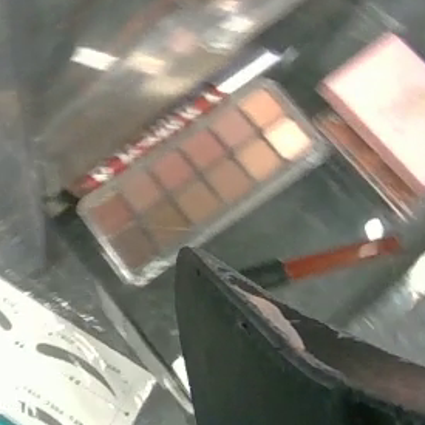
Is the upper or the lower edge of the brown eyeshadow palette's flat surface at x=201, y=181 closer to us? The lower edge
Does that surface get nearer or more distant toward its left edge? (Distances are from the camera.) Nearer
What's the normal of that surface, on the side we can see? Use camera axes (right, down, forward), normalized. (0.27, -0.24, -0.93)
